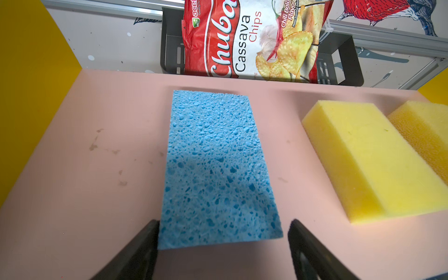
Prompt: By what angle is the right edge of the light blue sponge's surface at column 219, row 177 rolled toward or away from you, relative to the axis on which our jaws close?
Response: 8° away

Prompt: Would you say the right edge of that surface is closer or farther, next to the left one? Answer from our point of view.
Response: farther

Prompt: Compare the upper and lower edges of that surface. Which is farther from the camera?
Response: upper

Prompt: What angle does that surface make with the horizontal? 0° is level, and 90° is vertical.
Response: 1°

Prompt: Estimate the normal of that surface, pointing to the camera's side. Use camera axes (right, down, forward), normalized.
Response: (0.16, -0.57, -0.80)

